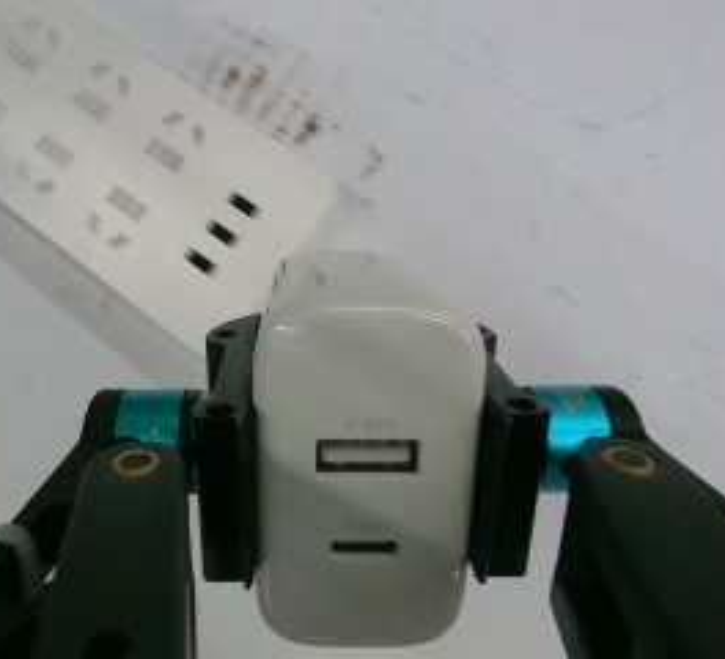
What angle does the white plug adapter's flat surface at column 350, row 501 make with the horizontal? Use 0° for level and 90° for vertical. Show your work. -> Normal (right, down, forward): x=0.12, y=0.26, z=-0.96
Up: x=-0.02, y=-0.14, z=-0.99
Result: 25 deg
